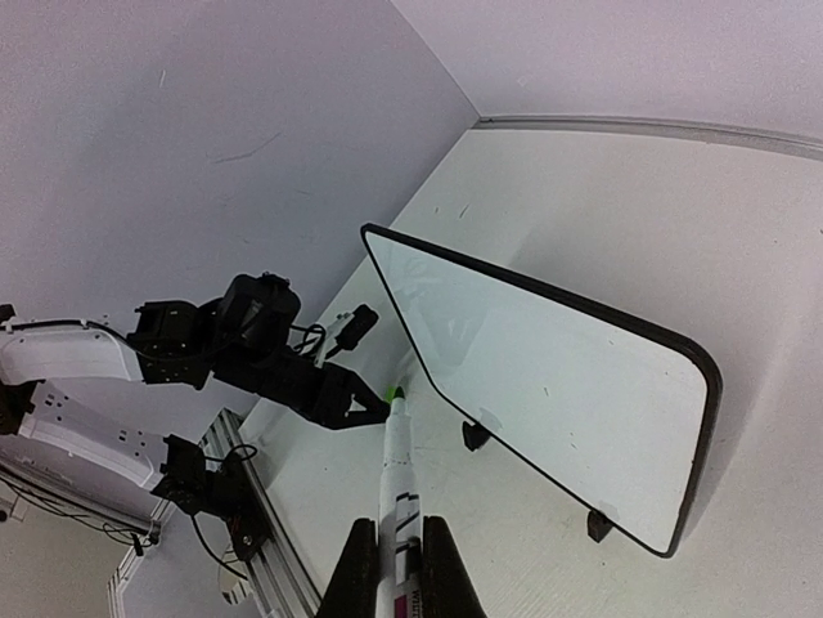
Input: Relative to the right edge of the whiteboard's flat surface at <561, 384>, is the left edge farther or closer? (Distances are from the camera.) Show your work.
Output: Normal (right, down, forward): x=-0.77, y=0.57, z=-0.31
Result: Farther.
